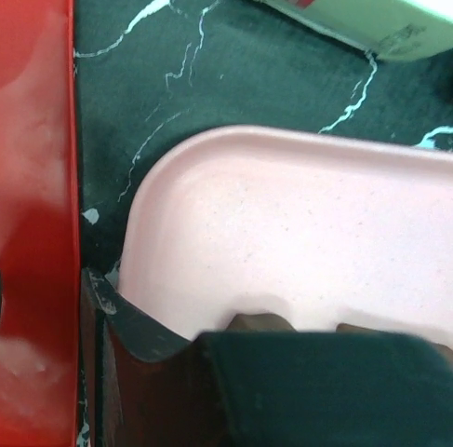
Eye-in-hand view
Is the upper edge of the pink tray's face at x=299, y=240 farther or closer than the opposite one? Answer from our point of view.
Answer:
Closer
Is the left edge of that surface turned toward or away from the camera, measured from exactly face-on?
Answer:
Toward
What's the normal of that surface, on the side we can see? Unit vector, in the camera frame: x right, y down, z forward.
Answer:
x=0.22, y=0.18, z=-0.96
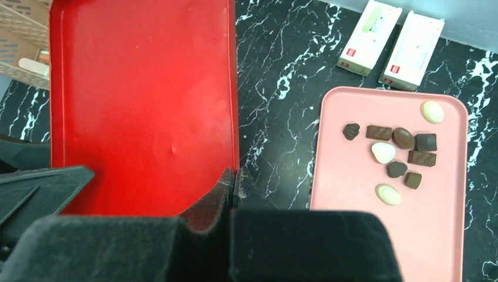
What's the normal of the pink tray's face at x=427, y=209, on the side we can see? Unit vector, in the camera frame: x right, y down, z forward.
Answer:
x=-0.17, y=-0.15, z=-0.97
